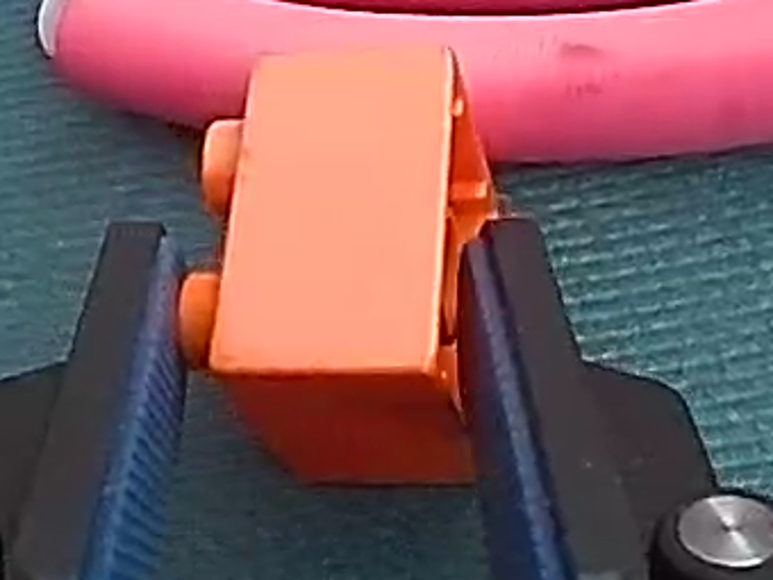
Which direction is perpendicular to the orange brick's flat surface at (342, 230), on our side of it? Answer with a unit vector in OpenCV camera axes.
[-0.13, -0.38, -0.92]
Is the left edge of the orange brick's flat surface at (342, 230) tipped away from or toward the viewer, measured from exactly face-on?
away from the viewer
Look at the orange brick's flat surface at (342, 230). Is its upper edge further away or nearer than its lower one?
further away
